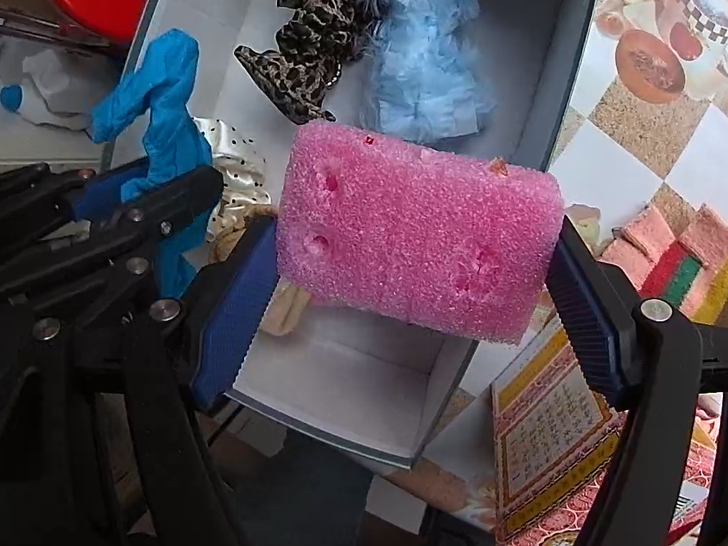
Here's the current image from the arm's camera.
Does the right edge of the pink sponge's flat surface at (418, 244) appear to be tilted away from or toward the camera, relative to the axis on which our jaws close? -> toward
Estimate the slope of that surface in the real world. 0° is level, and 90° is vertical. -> 5°
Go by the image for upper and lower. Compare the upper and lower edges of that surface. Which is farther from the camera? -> lower
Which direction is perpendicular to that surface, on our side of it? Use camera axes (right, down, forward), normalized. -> (-0.24, 0.38, -0.89)
